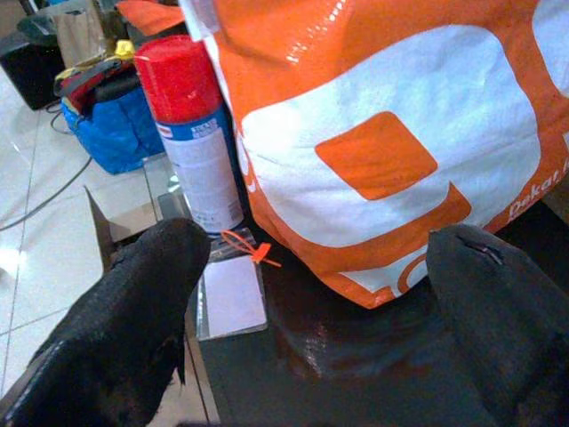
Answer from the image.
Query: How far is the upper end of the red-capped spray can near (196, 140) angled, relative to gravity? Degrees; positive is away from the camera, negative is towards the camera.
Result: 6
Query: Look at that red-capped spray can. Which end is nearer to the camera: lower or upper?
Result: upper
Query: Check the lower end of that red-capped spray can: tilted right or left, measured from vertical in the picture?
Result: right
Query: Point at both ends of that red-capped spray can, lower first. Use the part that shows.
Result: (222, 231) and (167, 36)
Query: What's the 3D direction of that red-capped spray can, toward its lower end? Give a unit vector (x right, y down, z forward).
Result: [0.09, 0.74, 0.67]
